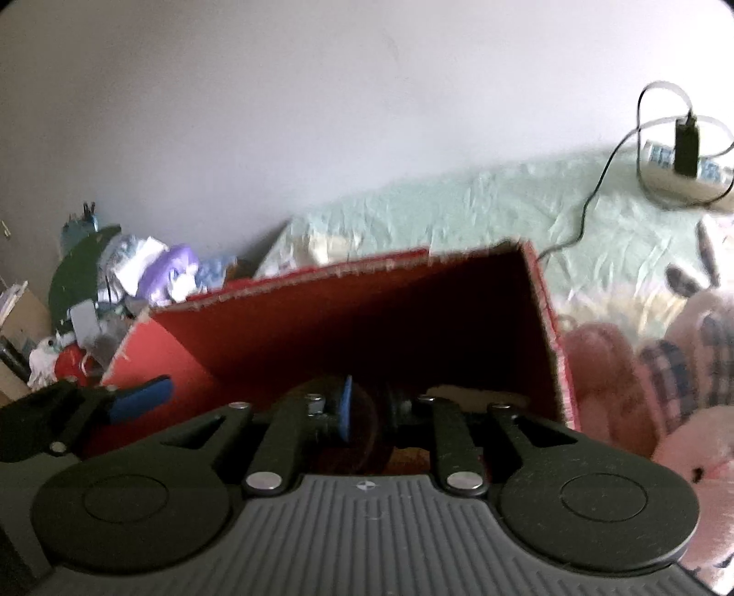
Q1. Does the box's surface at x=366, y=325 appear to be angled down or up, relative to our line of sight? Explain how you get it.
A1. Normal (right, down, forward): x=-0.17, y=0.69, z=-0.71
Result: Down.

